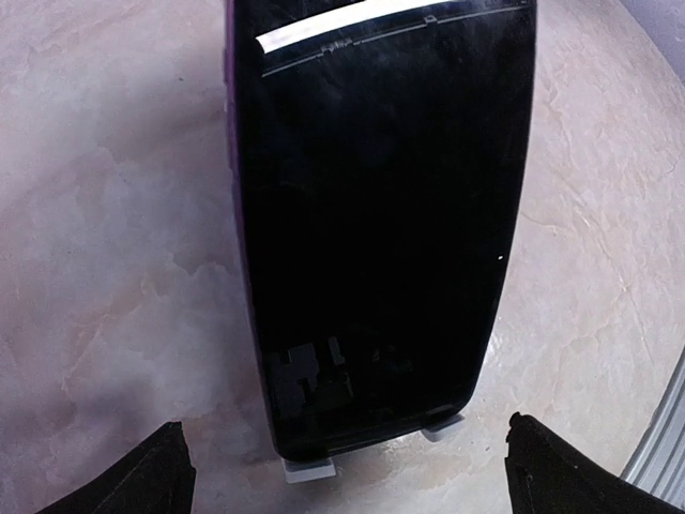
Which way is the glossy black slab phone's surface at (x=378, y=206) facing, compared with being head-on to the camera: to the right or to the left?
to the right
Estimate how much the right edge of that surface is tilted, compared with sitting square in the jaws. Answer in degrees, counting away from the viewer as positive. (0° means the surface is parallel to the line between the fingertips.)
16
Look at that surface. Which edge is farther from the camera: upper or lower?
the lower edge
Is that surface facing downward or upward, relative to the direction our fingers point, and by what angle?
0 deg
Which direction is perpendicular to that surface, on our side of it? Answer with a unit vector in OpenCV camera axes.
[0.28, 0.41, -0.87]
